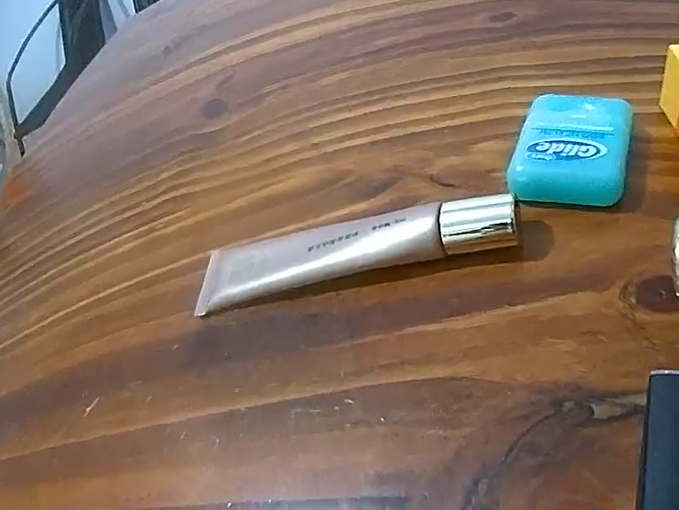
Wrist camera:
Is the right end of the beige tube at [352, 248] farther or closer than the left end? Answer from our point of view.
closer
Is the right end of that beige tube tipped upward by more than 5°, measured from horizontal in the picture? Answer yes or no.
yes
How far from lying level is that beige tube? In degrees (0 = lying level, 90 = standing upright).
6°
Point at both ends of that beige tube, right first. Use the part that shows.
[521, 216] and [190, 294]
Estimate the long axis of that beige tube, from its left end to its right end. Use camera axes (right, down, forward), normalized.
x=0.86, y=-0.17, z=-0.47
